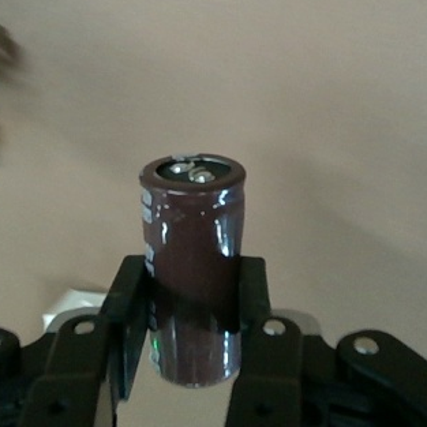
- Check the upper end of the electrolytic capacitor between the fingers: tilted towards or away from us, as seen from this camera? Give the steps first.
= Ends: upper 188,155; lower 198,386
Axis, lower to upper (right, down, forward): x=-0.03, y=-0.92, z=-0.38
Result: towards us
